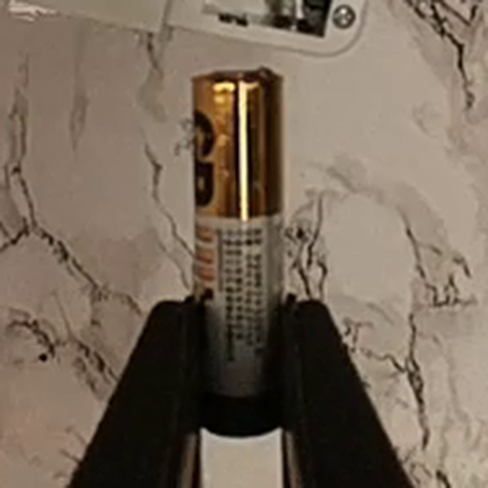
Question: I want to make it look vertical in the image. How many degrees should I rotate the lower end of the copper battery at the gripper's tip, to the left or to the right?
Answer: Turn it 1° to the left

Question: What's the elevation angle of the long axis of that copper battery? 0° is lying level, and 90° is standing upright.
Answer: 5°

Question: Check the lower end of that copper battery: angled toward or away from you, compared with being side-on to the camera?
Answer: Away from me

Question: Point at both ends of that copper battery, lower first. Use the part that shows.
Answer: (243, 434) and (234, 71)

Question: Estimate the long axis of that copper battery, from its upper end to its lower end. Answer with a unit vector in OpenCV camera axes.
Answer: [0.03, 0.98, 0.21]

